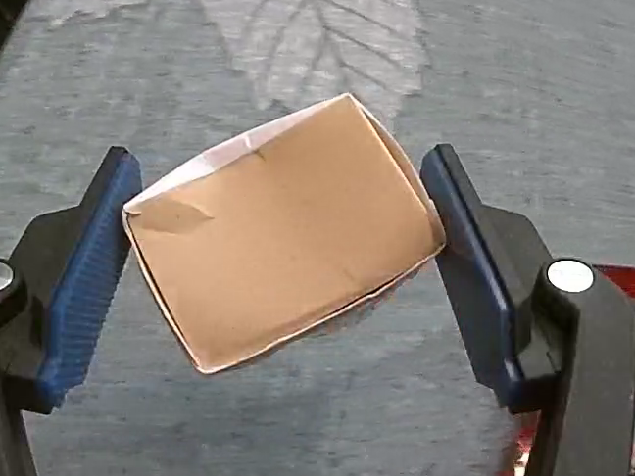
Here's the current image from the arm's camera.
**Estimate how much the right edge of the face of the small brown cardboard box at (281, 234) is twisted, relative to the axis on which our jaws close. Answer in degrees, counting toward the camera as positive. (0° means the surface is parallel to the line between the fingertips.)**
1

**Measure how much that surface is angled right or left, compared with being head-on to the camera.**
0°.

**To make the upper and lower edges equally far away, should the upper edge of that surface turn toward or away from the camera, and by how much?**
Turn it 9° toward the camera.

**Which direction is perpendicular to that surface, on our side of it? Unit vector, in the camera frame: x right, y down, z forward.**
[0.06, -0.14, -0.99]

